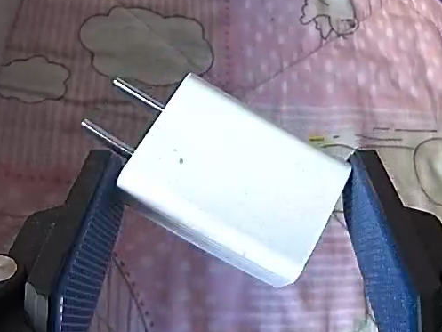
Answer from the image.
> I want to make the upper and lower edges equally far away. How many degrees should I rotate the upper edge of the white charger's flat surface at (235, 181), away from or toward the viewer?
Turn it 12 degrees toward the viewer
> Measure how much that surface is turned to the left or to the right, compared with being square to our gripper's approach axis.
7 degrees to the right
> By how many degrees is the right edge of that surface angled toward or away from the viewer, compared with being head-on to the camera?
7 degrees away from the viewer
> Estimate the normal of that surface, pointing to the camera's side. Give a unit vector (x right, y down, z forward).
x=0.09, y=-0.23, z=-0.97
